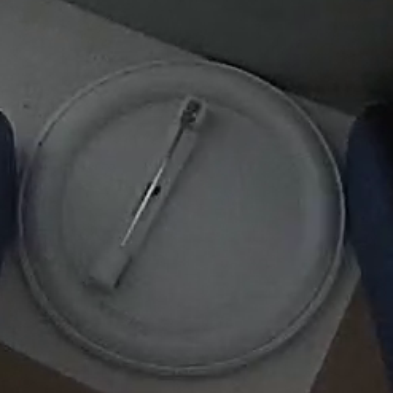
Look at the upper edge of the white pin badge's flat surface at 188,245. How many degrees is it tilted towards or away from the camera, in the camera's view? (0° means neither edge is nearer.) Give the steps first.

Normal (right, down, forward): x=0.03, y=-0.21, z=-0.98
Result: 9 deg away.

